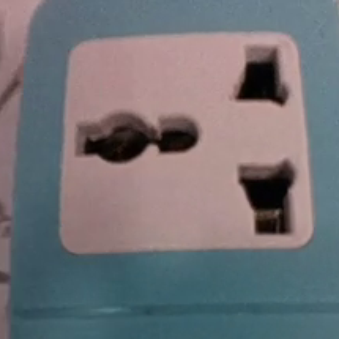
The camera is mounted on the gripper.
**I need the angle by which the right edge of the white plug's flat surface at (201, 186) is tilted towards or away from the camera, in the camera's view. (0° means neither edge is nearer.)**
towards the camera by 1 degree

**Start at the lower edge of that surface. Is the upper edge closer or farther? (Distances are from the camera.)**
farther

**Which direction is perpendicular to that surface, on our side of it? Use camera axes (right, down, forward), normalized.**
(-0.07, -0.40, -0.91)

